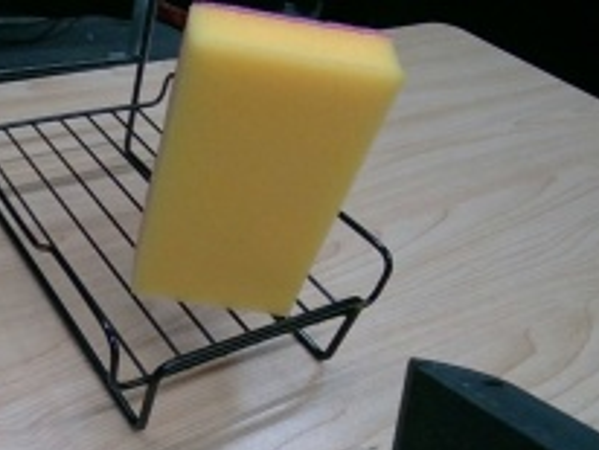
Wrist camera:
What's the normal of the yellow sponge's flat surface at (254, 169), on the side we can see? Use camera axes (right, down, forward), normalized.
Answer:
x=0.16, y=0.58, z=-0.80
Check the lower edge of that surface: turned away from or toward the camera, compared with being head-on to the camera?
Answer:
Away from the camera
